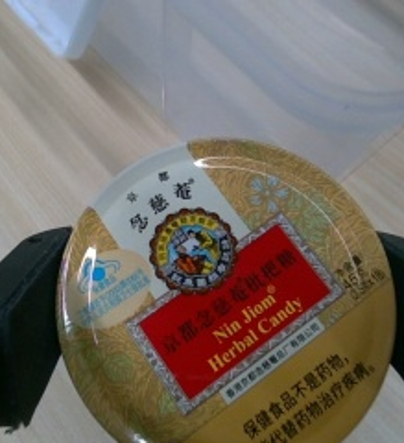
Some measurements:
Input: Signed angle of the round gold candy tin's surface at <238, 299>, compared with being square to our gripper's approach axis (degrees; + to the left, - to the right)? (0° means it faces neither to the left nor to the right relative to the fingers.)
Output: 1
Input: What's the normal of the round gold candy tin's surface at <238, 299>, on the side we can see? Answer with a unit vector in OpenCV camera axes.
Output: x=0.06, y=-0.24, z=-0.97
